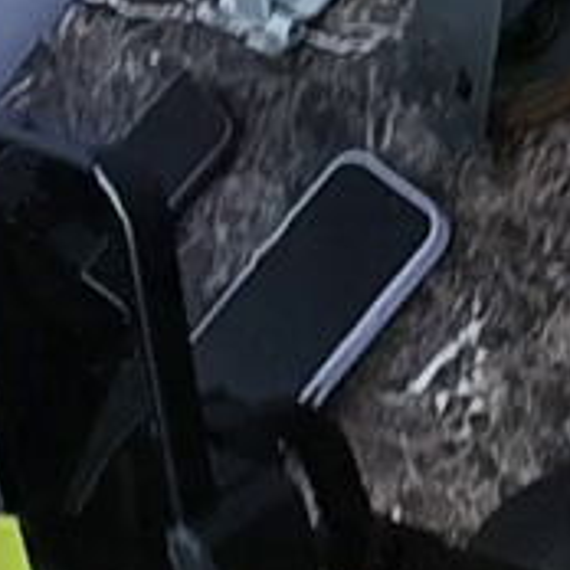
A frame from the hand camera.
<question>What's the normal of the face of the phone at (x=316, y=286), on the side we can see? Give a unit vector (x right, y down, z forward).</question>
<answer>x=-0.59, y=-0.39, z=-0.71</answer>
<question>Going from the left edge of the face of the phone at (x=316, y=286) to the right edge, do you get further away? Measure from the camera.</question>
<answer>No.</answer>
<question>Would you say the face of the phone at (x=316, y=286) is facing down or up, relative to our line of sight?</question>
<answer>Up.</answer>
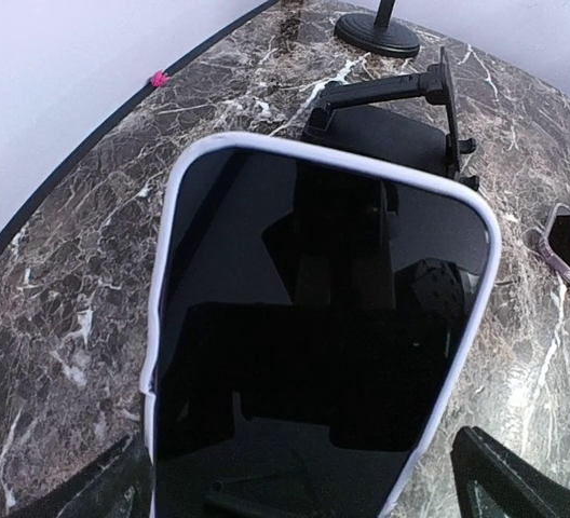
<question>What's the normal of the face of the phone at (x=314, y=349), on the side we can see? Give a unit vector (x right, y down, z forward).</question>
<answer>x=-0.13, y=0.16, z=-0.98</answer>
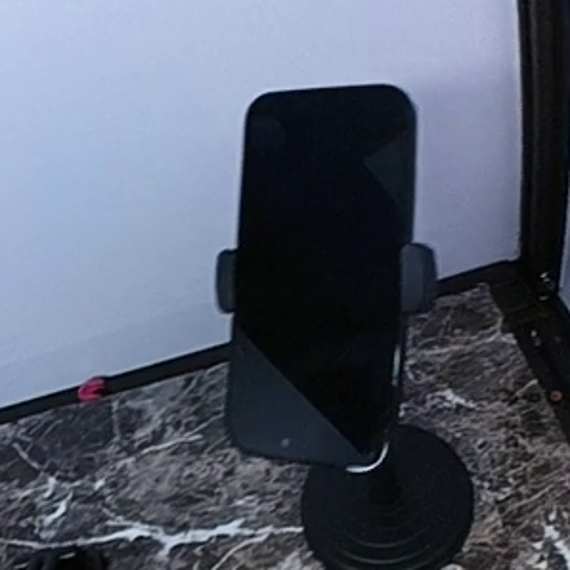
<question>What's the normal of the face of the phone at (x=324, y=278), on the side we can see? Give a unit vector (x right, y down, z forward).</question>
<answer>x=-0.36, y=-0.01, z=-0.93</answer>
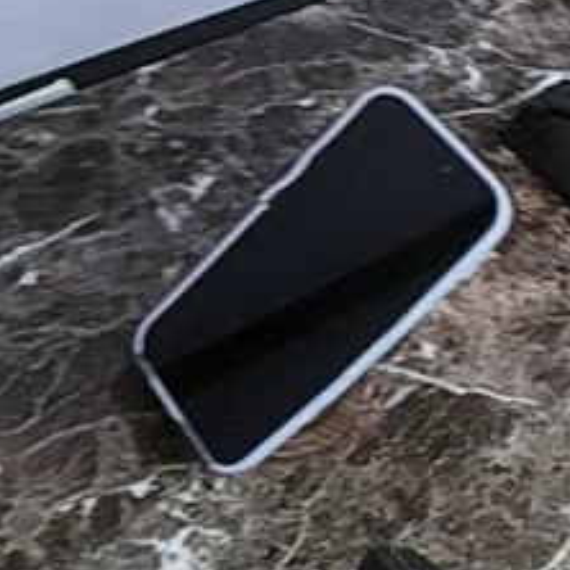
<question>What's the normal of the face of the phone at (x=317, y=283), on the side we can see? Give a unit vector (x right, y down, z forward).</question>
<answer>x=-0.41, y=-0.13, z=-0.90</answer>
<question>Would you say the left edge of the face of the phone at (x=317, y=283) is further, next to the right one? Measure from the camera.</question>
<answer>Yes.</answer>
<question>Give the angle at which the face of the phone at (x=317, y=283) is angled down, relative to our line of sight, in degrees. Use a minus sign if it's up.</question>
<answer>-8</answer>
